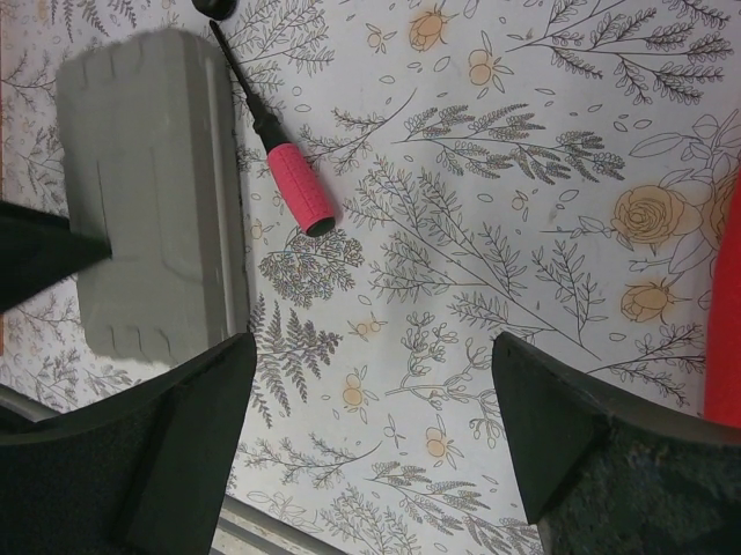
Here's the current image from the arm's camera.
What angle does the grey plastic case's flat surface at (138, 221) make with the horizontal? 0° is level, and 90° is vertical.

2 deg

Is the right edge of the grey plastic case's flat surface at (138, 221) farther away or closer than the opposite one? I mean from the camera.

closer

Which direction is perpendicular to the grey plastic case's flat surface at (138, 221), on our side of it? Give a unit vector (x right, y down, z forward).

x=-0.40, y=0.11, z=-0.91

